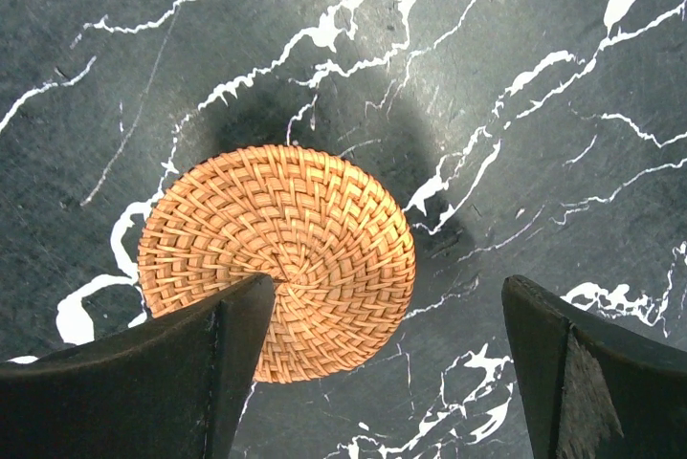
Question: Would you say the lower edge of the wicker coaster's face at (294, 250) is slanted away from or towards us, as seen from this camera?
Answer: away

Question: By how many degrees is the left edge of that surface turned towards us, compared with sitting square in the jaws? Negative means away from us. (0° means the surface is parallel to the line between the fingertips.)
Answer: 8

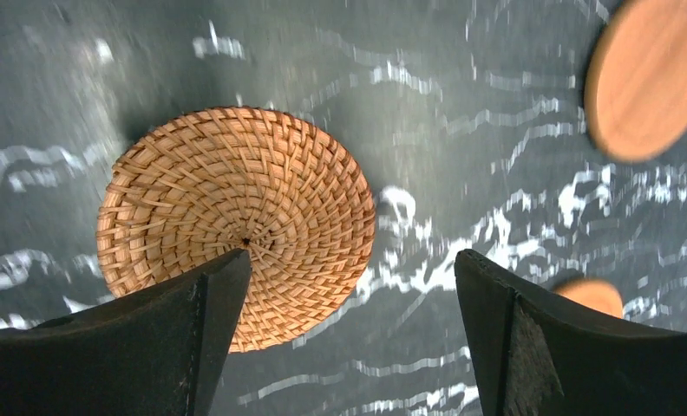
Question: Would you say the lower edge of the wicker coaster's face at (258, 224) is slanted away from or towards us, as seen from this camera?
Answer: away

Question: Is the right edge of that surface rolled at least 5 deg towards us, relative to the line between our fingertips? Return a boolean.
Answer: false

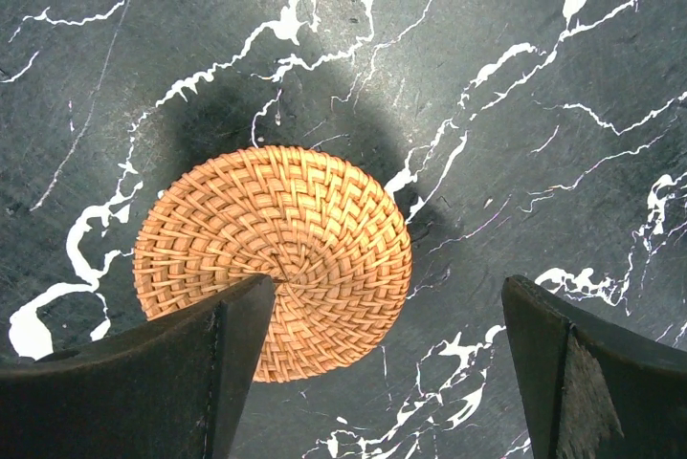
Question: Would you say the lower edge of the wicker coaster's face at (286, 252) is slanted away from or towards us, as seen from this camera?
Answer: away

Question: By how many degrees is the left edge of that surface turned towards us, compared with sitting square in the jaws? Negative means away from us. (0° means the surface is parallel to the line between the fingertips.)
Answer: 7

